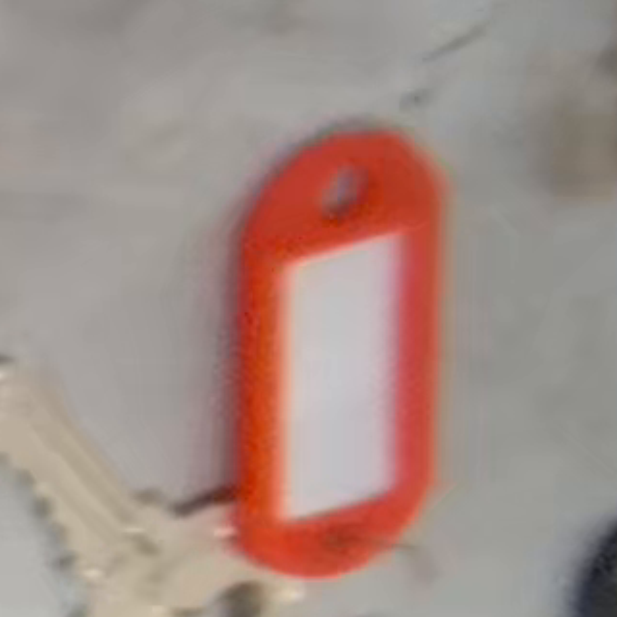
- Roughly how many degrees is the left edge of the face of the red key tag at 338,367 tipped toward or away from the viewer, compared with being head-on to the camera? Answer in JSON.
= {"direction": "toward", "degrees": 47}
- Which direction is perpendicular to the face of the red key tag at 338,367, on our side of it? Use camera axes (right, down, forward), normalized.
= [0.72, 0.05, -0.69]
